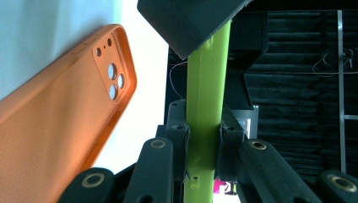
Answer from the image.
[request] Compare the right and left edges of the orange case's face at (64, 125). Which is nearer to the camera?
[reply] the left edge
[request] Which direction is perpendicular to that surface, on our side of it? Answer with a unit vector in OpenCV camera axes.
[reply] x=0.98, y=0.05, z=-0.17
